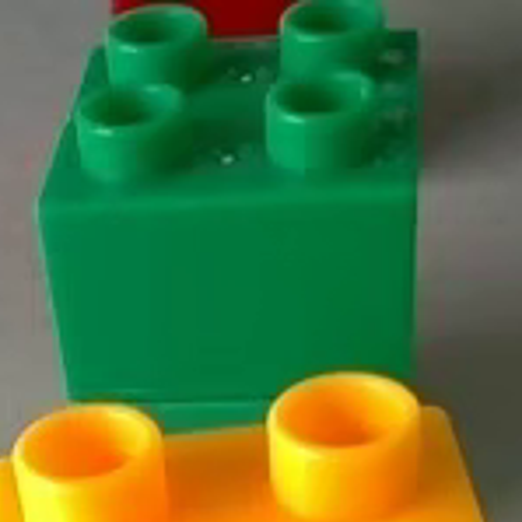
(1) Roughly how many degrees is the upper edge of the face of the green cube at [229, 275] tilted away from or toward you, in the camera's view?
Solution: Toward me by 30 deg.
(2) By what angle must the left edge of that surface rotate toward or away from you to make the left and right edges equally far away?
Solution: Turn it toward me by 4 deg.
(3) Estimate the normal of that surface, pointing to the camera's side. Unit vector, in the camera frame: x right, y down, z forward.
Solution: (-0.05, 0.49, -0.87)
